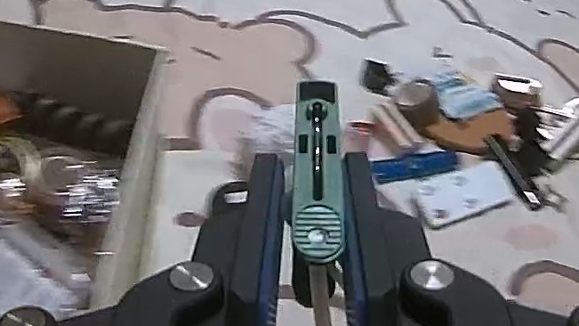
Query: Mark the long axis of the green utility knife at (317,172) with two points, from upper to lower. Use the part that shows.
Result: (318,80) and (317,265)
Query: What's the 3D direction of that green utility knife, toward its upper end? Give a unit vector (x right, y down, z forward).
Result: x=0.04, y=-0.69, z=0.72
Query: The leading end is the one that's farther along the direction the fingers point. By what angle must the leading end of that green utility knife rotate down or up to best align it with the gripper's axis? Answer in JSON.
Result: {"turn": "down", "degrees": 15}
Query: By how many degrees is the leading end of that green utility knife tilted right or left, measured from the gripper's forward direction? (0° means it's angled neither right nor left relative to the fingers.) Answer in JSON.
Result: {"direction": "right", "degrees": 2}
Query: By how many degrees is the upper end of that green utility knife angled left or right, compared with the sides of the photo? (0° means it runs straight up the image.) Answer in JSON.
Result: {"direction": "none", "degrees": 0}
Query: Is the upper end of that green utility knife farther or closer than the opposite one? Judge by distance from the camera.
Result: Farther.
